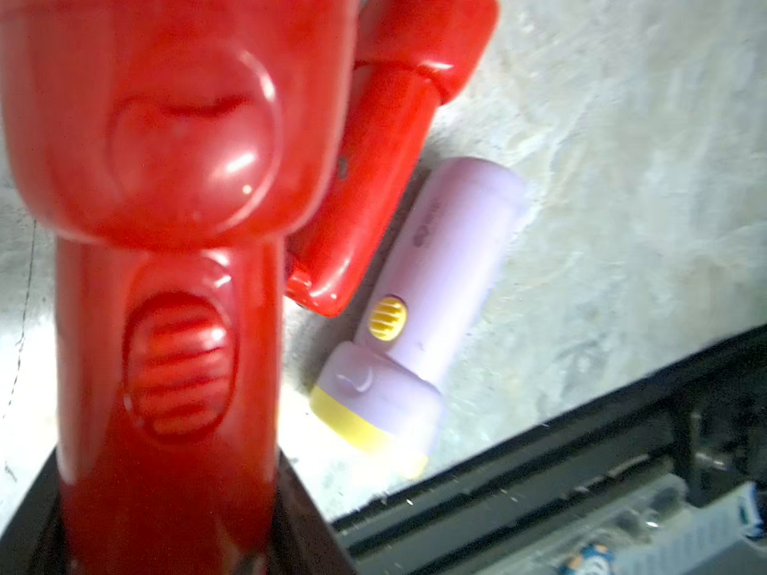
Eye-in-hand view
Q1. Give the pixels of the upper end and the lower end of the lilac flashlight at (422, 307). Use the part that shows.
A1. (491, 162) and (356, 447)

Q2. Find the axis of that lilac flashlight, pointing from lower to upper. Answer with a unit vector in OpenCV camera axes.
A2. [0.44, -0.89, 0.15]

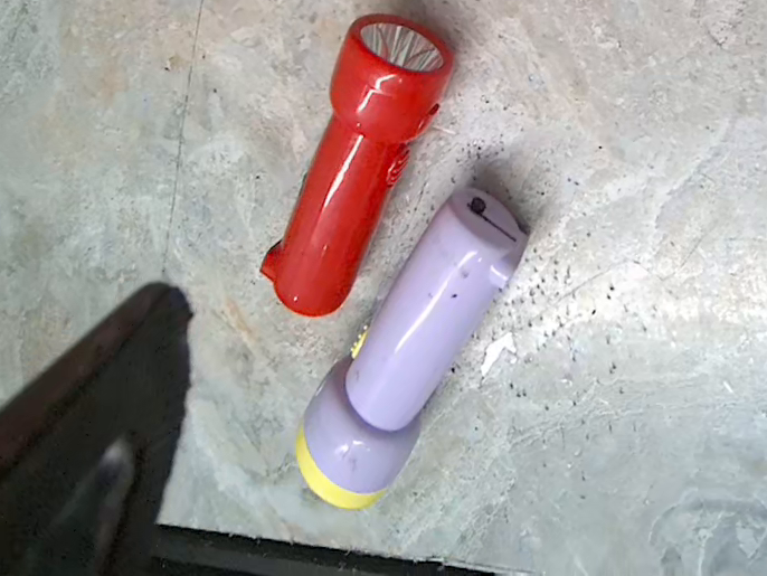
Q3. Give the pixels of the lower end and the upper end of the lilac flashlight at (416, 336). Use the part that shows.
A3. (323, 499) and (494, 199)

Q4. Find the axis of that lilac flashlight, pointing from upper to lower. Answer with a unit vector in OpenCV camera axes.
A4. [-0.43, 0.70, 0.57]

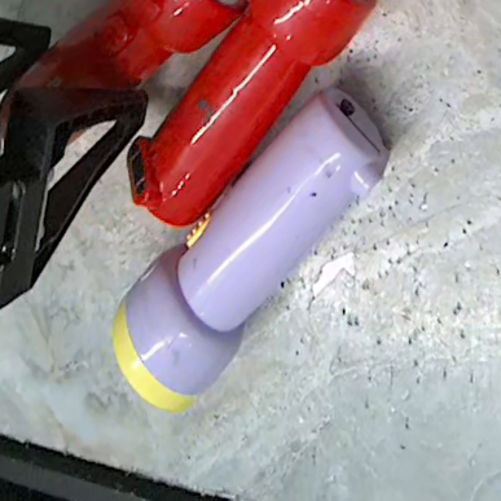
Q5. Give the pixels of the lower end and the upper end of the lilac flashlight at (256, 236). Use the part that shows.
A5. (131, 385) and (363, 108)

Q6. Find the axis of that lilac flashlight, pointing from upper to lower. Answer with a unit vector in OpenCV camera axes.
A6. [-0.63, 0.62, 0.47]

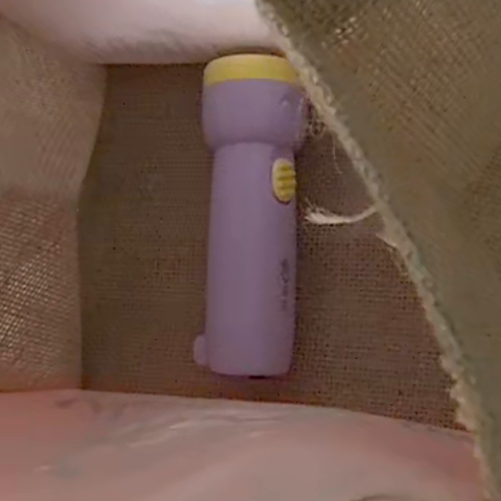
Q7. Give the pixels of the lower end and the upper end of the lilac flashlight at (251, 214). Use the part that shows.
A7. (249, 376) and (252, 53)

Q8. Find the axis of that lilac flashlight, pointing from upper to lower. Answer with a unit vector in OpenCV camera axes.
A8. [-0.01, 1.00, -0.05]

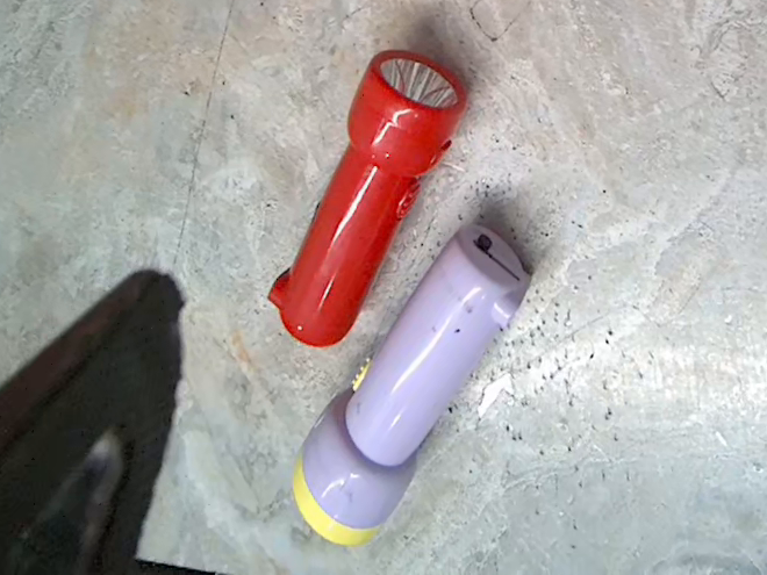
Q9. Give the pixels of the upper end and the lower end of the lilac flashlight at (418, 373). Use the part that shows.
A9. (506, 242) and (313, 530)

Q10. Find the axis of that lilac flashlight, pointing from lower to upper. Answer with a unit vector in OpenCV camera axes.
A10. [0.52, -0.69, -0.51]

